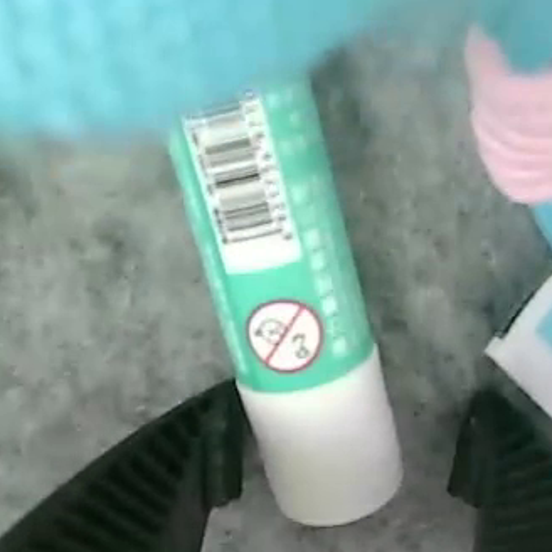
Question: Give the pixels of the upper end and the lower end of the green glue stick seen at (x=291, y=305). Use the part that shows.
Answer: (x=233, y=97) and (x=351, y=520)

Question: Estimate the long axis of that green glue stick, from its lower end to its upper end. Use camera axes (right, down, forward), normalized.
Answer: [-0.26, -0.92, -0.29]

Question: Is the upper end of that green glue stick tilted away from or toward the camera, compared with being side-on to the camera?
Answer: Toward

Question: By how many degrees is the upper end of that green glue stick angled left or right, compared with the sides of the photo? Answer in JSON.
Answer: {"direction": "left", "degrees": 16}

